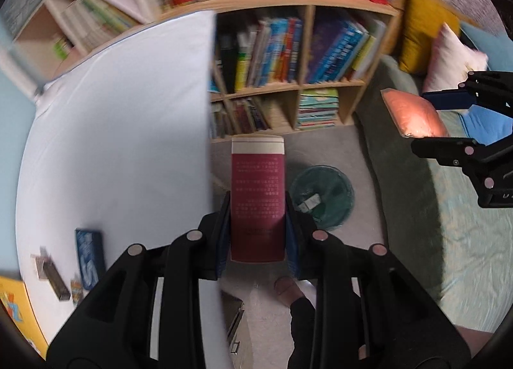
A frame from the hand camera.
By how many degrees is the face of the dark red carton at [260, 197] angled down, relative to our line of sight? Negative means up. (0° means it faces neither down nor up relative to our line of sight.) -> -3
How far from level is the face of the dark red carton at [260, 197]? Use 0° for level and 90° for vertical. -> 8 deg
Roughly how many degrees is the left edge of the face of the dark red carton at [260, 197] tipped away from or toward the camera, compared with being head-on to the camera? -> 3 deg toward
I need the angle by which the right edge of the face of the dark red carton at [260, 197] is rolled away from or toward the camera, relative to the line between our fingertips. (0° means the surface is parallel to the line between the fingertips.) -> 1 deg away
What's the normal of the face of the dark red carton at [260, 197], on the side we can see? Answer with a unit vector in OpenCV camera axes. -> [0.03, -0.13, -0.99]
